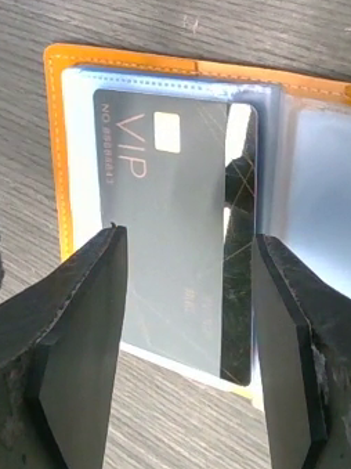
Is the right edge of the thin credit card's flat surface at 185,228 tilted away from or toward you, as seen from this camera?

Toward me

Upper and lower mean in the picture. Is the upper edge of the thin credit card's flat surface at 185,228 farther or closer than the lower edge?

Closer

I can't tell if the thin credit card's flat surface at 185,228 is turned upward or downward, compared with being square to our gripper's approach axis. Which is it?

Upward

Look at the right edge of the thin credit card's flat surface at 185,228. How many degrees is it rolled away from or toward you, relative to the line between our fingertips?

32 degrees toward me

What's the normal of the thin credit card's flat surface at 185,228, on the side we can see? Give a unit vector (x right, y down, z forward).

x=-0.55, y=0.34, z=-0.76

